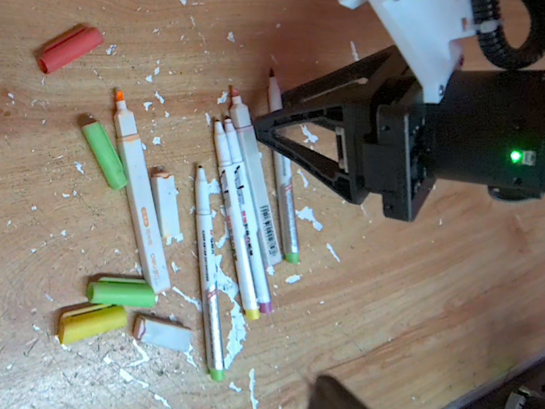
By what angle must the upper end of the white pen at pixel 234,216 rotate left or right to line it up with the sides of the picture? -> turn it 10 degrees right
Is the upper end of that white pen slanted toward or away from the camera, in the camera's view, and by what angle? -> 9 degrees toward
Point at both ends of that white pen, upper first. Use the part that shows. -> 217,121 and 252,320
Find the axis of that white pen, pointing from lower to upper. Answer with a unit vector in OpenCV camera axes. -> (-0.15, -0.98, -0.15)
